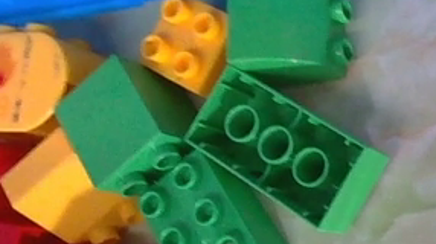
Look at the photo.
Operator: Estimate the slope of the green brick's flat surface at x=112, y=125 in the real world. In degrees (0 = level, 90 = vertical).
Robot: 1 degree
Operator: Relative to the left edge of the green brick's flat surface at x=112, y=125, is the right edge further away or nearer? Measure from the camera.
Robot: nearer
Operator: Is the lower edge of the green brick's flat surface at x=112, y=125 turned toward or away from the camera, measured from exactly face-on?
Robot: toward the camera
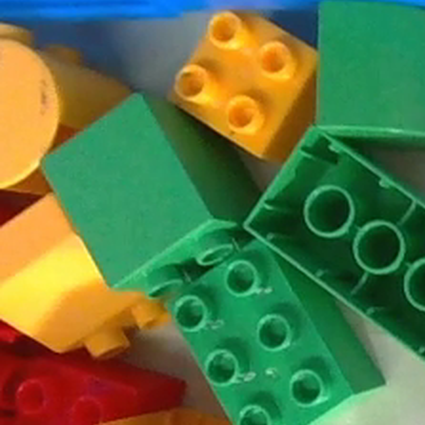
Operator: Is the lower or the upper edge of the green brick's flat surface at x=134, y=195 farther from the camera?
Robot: the upper edge
